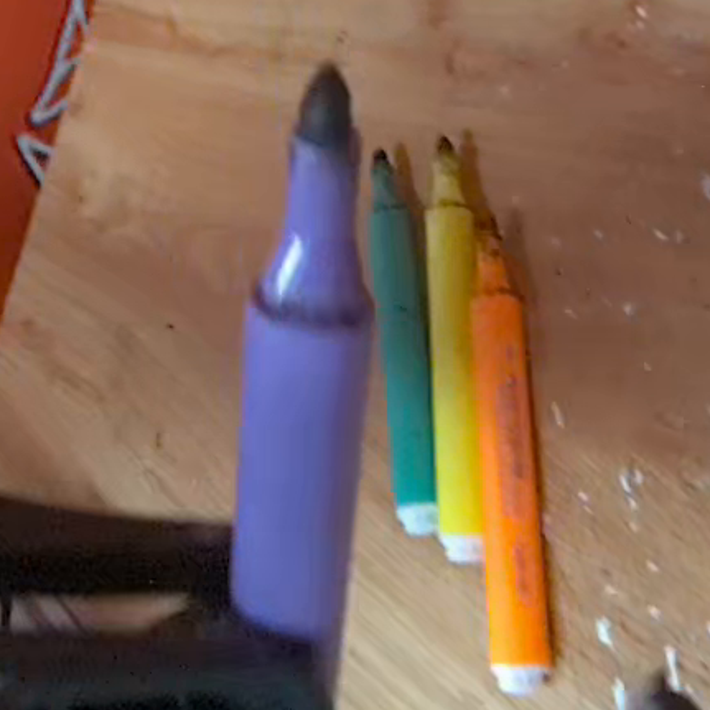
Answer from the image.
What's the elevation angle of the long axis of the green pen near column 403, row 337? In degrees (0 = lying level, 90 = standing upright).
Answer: 2 degrees
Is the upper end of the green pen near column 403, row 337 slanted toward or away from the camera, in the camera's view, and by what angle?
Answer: away by 24 degrees
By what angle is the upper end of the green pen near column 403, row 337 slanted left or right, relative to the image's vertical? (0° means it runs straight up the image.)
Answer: left by 5 degrees
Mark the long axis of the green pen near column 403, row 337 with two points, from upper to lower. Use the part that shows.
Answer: column 385, row 150 and column 422, row 537
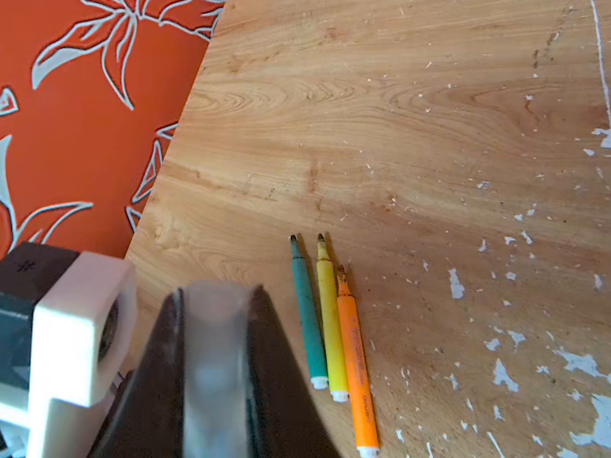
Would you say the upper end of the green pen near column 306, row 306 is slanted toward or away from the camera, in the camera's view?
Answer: away
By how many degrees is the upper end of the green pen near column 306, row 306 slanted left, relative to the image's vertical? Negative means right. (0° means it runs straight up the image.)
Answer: 11
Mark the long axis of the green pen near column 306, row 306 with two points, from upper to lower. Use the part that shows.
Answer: column 293, row 235 and column 322, row 389
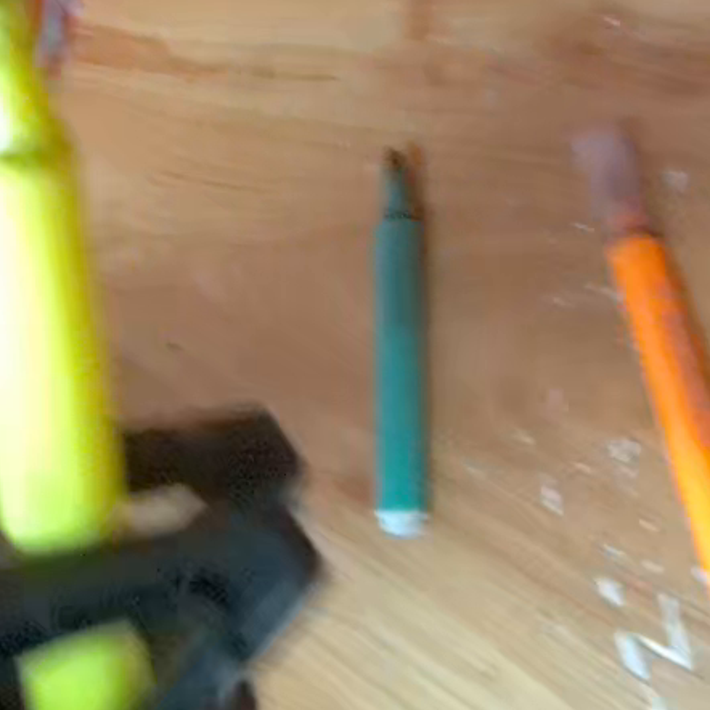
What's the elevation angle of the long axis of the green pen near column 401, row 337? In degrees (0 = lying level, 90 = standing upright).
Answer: 0 degrees
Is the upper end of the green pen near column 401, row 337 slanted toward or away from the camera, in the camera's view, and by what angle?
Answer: away by 10 degrees
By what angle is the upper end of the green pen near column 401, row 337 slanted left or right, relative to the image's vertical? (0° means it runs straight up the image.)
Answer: left by 1 degree
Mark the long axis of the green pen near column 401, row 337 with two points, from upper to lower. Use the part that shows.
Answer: column 398, row 150 and column 403, row 536
